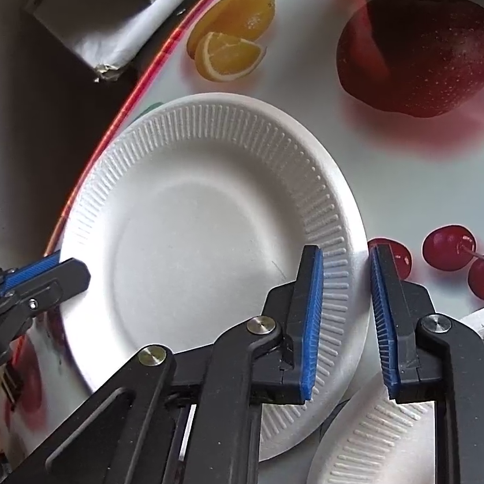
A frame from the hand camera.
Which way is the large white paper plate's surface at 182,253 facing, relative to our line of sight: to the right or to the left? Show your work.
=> Normal (right, down, forward): [-0.49, -0.14, -0.86]
Result: left
